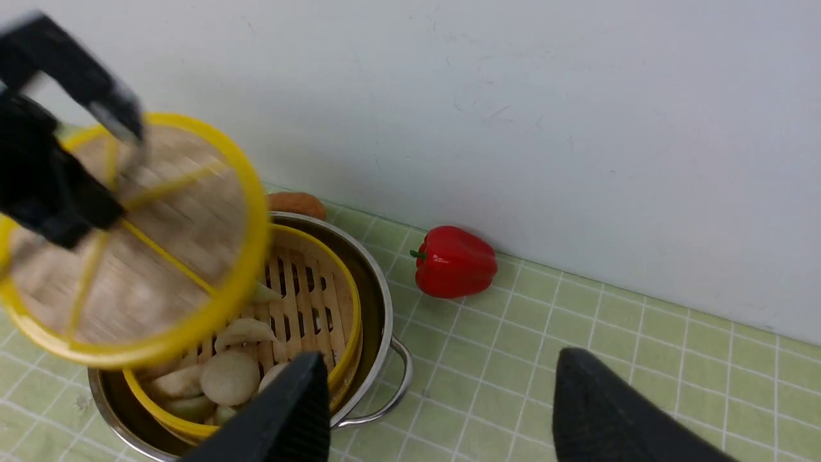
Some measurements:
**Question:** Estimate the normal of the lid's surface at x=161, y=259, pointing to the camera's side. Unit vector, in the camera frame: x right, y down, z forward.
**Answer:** x=0.01, y=-0.51, z=-0.86

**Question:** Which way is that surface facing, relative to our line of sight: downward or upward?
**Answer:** up

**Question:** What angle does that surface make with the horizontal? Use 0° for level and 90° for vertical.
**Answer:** 9°

